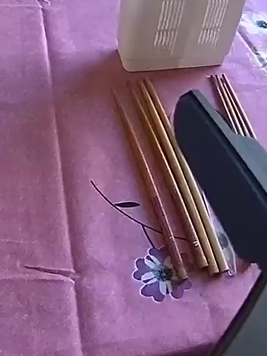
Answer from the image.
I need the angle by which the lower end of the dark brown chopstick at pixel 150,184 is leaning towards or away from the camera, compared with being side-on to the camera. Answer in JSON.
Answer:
{"direction": "towards", "degrees": 31}
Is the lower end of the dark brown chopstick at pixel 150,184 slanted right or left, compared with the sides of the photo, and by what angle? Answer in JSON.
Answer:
{"direction": "right", "degrees": 21}
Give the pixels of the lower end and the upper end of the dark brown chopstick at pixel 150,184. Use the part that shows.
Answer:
184,279 and 113,89
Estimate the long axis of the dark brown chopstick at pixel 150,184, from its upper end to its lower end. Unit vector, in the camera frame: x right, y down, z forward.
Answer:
x=0.30, y=0.81, z=-0.51
